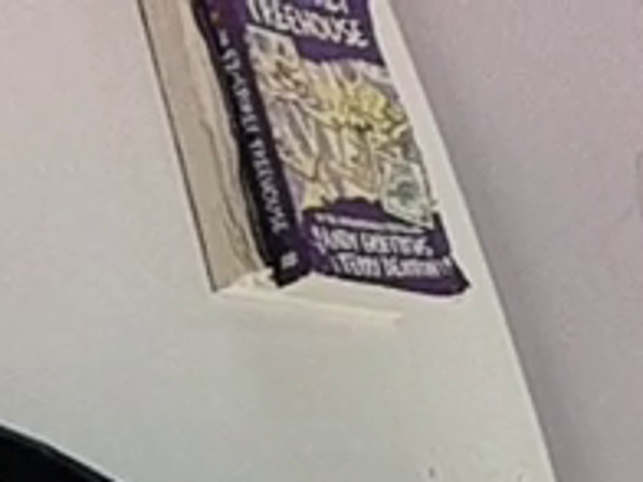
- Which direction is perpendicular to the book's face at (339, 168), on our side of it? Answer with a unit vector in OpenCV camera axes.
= (0.77, -0.39, -0.50)
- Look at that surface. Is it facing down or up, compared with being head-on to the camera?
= Up
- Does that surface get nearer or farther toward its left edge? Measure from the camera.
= Nearer
